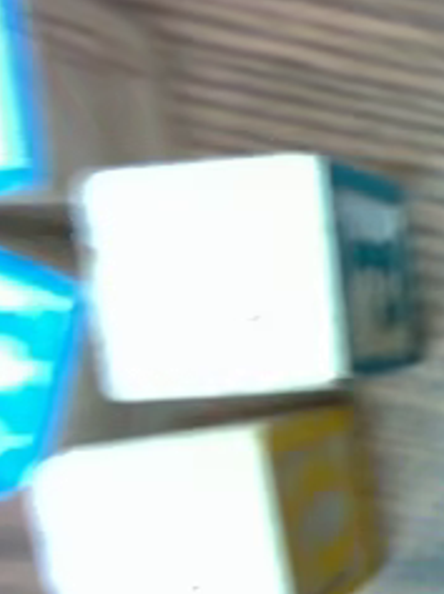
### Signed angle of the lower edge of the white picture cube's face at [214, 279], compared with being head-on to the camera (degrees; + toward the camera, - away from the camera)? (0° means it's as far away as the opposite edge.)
1

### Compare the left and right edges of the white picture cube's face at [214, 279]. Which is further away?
the left edge

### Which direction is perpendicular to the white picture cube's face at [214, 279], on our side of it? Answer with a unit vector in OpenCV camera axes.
(-0.50, 0.00, -0.87)

